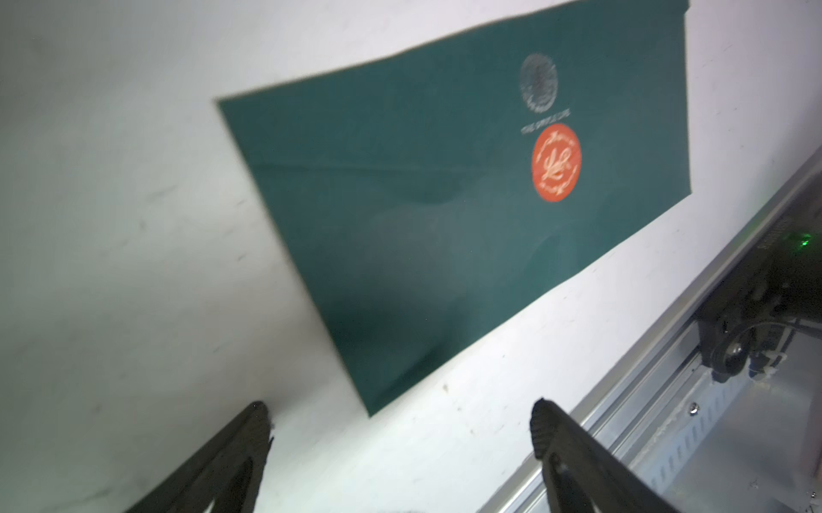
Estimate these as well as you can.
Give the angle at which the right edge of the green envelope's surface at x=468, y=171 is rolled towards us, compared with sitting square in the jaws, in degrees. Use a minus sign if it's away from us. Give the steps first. Normal (right, down, forward): x=0.41, y=0.19, z=-0.89
Line between the fingertips: x=1.00, y=0.00, z=0.01
Result: -23
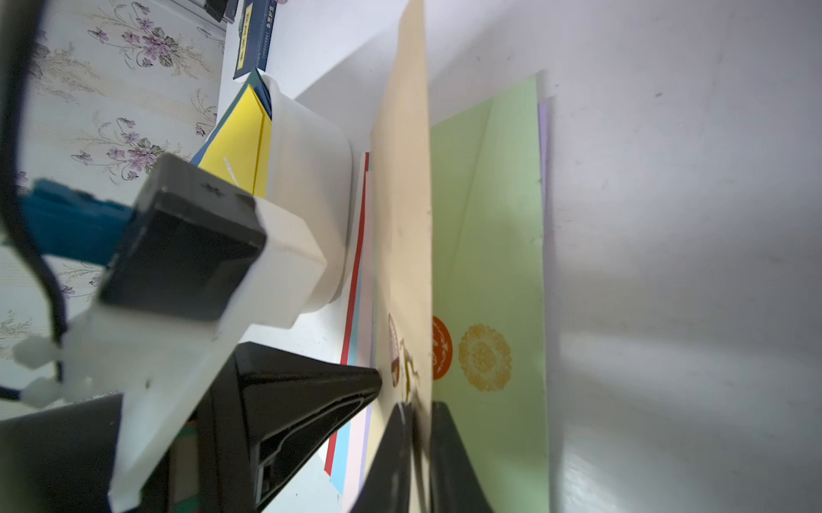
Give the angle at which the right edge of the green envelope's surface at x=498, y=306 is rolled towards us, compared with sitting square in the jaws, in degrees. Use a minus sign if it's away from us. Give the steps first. Normal (right, down, forward): x=-0.69, y=-0.08, z=-0.72
Line between the fingertips: x=1.00, y=0.01, z=-0.01
Result: 43
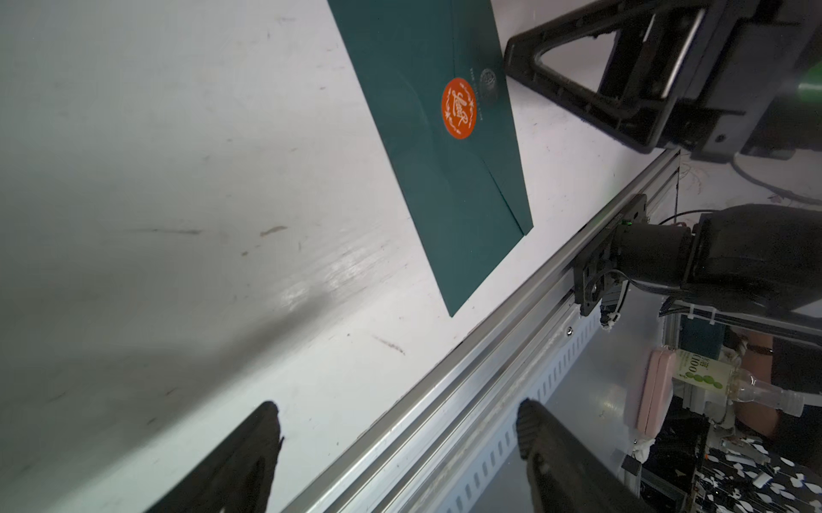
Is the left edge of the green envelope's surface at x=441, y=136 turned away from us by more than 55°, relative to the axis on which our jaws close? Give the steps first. Normal (right, down, forward): x=0.62, y=0.16, z=-0.76
Line between the fingertips: x=1.00, y=0.00, z=0.01
Result: no
